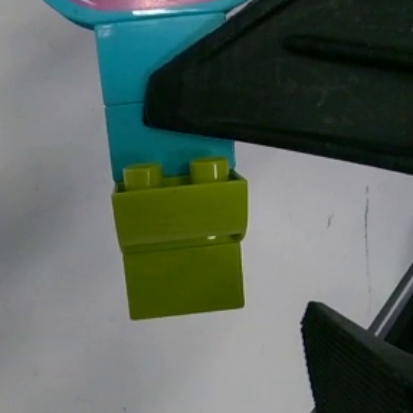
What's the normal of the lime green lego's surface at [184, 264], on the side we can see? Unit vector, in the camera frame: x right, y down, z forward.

(0.07, 0.31, -0.95)

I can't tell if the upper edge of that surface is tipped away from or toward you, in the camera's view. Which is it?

Toward.

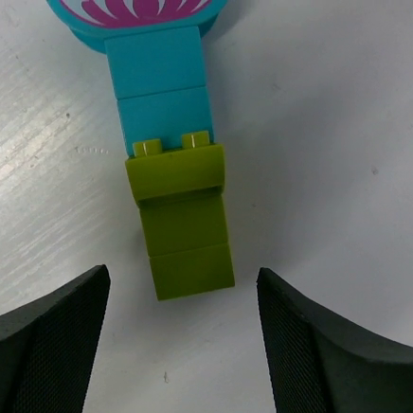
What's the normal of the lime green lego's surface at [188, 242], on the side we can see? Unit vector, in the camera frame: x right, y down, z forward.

(0.14, 0.24, -0.96)

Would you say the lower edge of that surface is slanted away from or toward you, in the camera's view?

Away.

